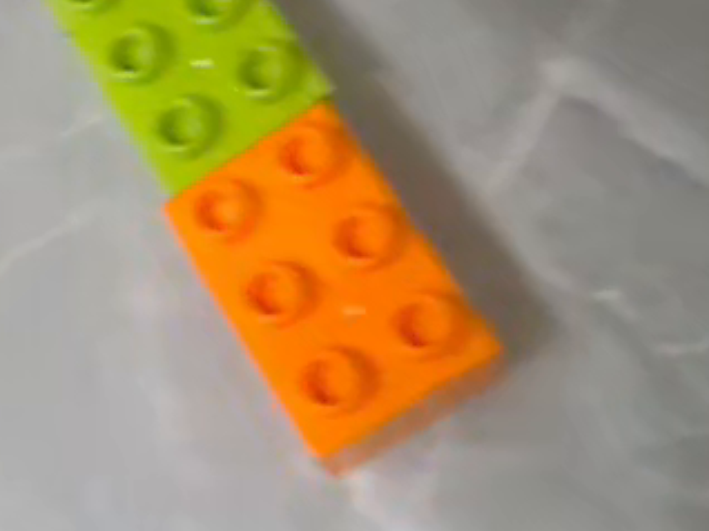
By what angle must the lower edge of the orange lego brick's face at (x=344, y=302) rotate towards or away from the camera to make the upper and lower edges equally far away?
turn it 16° away from the camera
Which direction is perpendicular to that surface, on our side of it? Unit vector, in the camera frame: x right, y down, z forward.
[-0.09, -0.29, -0.95]
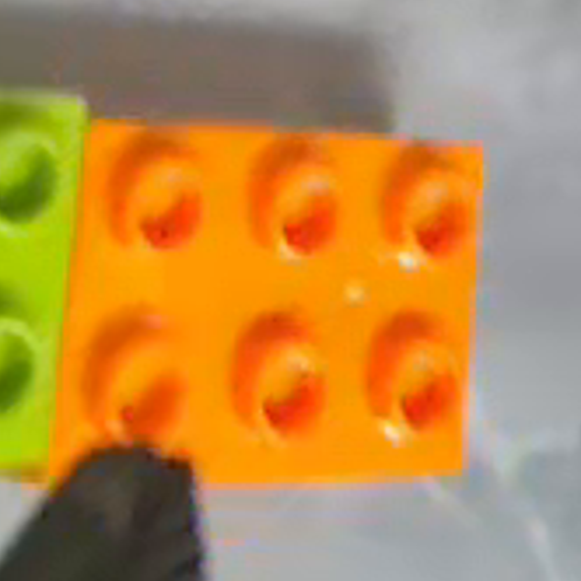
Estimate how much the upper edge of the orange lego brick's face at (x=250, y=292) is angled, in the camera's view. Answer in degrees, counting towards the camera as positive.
2
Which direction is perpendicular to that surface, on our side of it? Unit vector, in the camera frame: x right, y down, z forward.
[0.48, 0.03, -0.88]
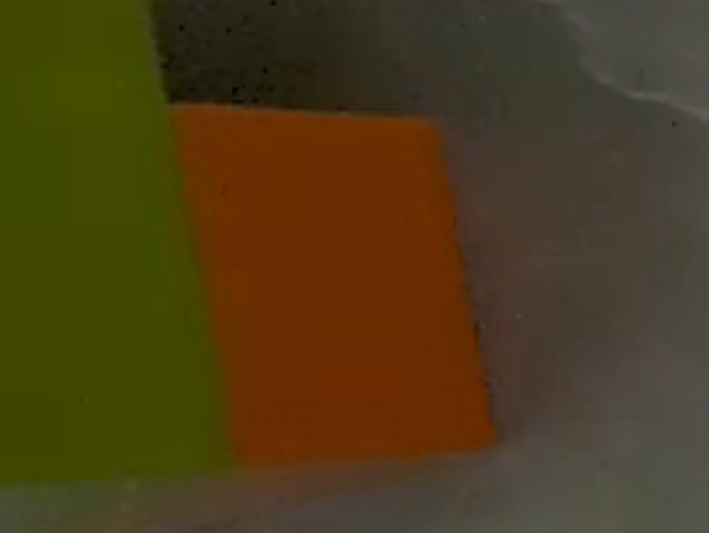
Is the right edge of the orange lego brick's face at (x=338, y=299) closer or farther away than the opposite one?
farther away
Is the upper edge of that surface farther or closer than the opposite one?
farther
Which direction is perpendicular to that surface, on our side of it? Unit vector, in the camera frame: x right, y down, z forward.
[0.47, -0.22, -0.85]
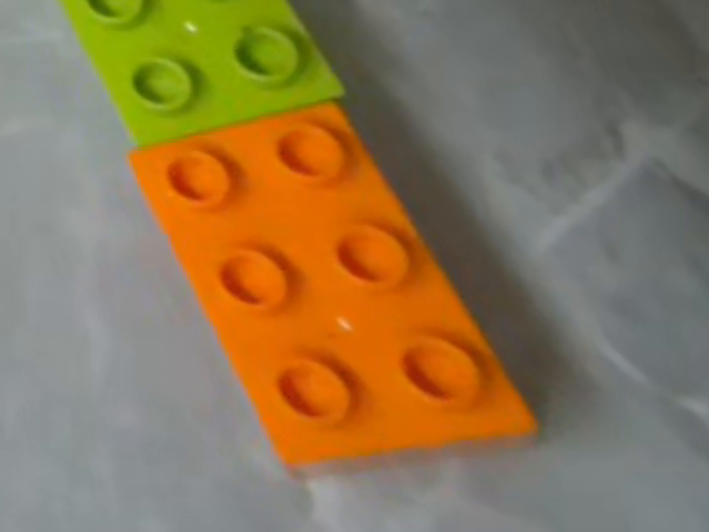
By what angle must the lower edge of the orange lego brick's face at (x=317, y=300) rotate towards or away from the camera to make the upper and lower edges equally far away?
turn it 12° away from the camera
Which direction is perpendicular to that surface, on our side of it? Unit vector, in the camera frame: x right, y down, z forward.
[0.02, -0.22, -0.97]
